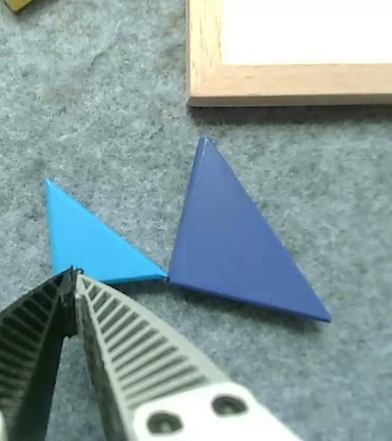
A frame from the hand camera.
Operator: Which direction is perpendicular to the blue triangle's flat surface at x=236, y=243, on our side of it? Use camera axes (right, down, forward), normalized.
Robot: x=0.14, y=-0.08, z=-0.99
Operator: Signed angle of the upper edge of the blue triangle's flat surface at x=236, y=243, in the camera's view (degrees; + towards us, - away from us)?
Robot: -1
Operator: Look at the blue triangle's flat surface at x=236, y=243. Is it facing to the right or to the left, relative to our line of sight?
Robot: to the right
